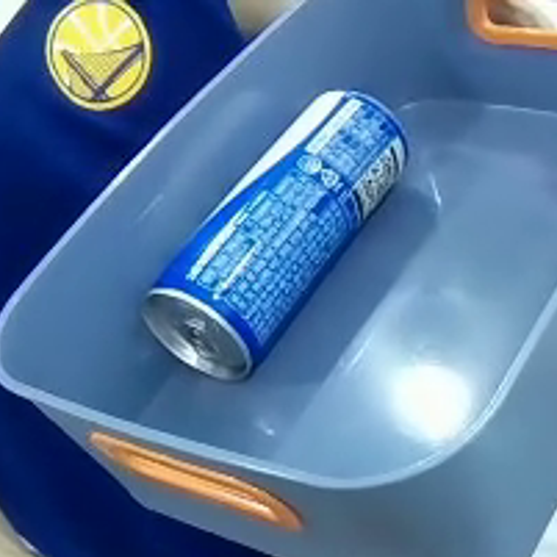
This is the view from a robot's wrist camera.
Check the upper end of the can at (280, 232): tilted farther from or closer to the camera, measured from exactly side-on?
Farther

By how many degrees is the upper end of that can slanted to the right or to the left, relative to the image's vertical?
39 degrees right

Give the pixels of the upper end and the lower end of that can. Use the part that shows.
(385, 108) and (179, 359)

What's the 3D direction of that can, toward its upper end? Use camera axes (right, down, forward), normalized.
[0.54, -0.71, 0.46]

